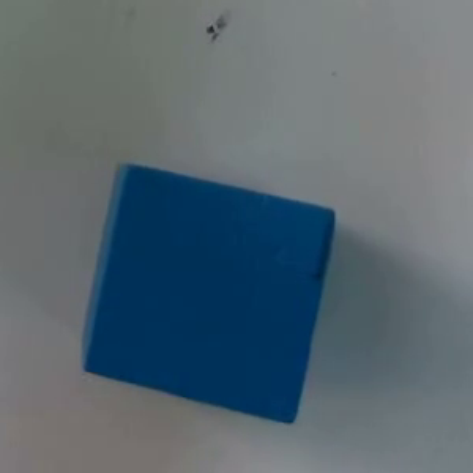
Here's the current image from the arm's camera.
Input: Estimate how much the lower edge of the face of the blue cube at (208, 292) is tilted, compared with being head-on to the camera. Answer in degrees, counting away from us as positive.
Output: 5
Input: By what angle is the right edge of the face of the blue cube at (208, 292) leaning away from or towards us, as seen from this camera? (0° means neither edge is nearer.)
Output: Away by 6 deg
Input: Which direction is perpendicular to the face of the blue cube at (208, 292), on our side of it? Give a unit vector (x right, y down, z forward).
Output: [0.13, 0.04, -0.99]
